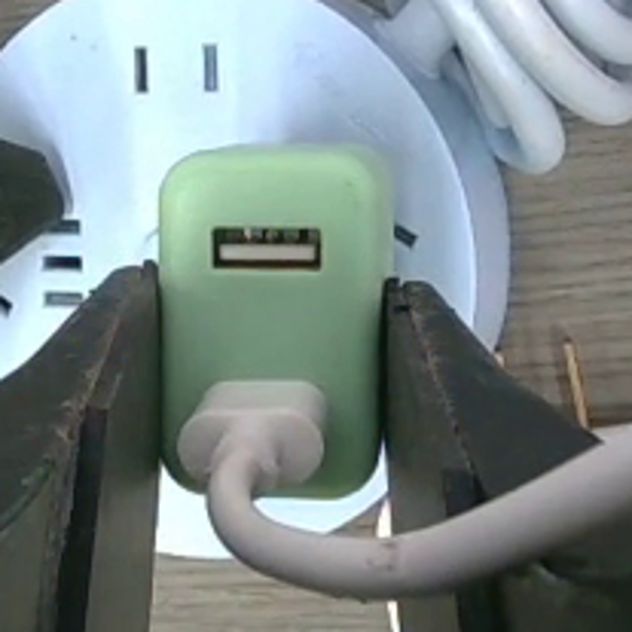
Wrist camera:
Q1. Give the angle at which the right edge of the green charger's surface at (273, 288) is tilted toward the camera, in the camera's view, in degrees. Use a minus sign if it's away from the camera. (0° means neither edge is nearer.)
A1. 5

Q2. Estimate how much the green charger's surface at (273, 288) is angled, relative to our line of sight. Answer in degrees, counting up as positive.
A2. 2

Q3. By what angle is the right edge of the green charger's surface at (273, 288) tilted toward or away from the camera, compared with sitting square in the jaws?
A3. 4° toward

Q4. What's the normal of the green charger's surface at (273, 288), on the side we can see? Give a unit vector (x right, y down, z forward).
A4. [-0.06, -0.01, -1.00]

